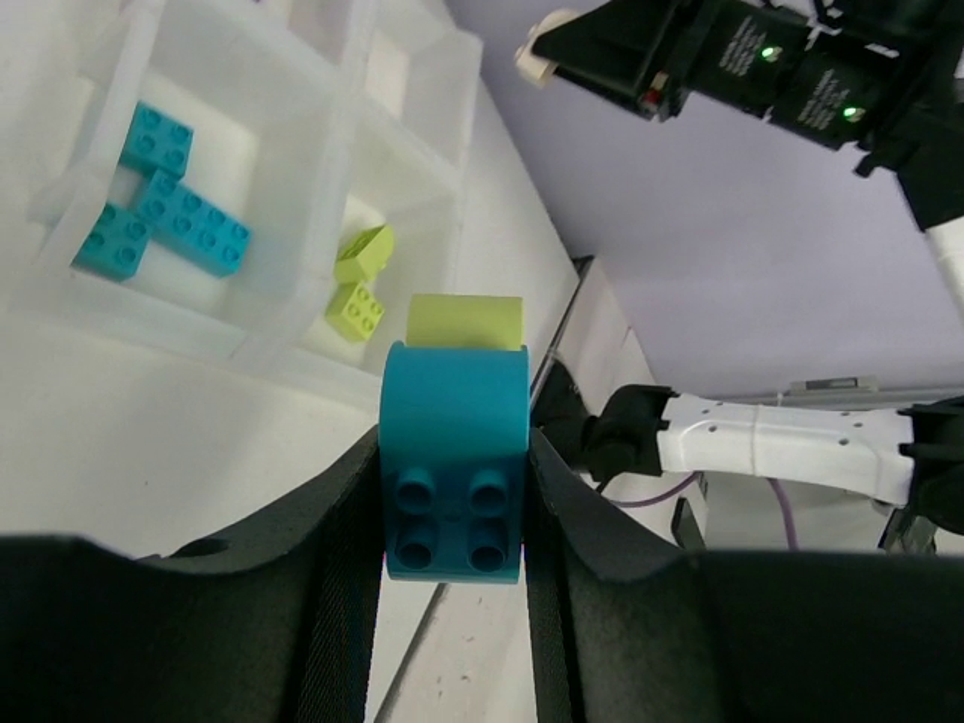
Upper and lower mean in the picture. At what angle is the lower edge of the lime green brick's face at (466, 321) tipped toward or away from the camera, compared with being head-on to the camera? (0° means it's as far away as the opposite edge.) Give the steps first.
Normal (right, down, forward): [0.01, -0.57, -0.82]
Result: Toward the camera by 38 deg.
